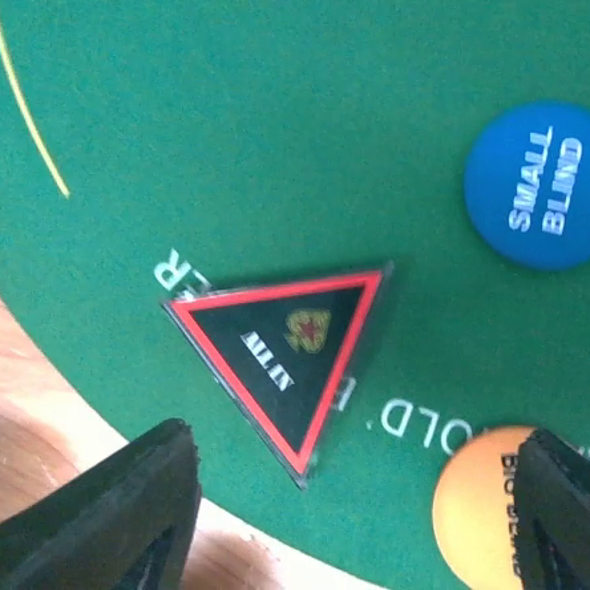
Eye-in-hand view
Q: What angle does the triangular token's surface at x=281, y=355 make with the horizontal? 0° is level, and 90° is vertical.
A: 3 degrees
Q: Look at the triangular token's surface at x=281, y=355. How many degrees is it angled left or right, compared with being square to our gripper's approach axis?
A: right by 1 degree
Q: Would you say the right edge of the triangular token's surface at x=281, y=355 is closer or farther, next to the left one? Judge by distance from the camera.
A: closer
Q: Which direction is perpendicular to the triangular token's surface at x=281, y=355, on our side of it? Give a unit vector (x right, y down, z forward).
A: (-0.12, 0.03, -0.99)
